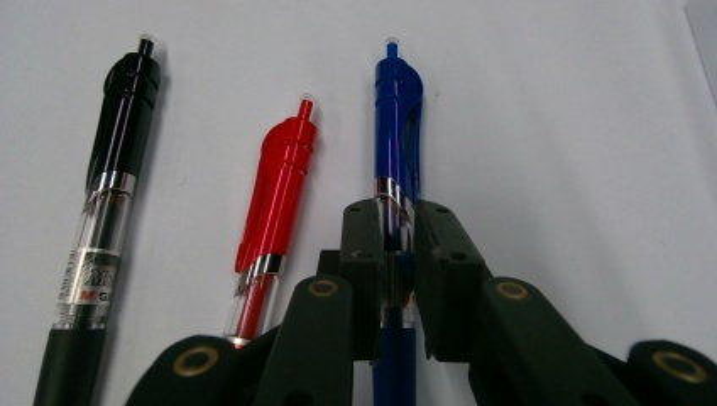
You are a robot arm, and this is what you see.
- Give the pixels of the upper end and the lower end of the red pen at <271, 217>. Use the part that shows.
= <300, 94> and <240, 348>
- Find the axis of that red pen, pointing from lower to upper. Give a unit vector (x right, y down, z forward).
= x=0.17, y=-0.95, z=0.24
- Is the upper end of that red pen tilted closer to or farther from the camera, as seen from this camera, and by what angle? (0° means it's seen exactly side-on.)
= Farther by 10 degrees.
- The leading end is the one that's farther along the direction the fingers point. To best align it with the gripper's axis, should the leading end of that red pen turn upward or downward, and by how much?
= Turn it down by 58 degrees.
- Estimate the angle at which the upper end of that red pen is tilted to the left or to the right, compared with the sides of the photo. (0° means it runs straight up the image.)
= Right by 13 degrees.
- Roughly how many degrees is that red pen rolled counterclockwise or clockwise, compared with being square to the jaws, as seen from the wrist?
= CW by 12 degrees.
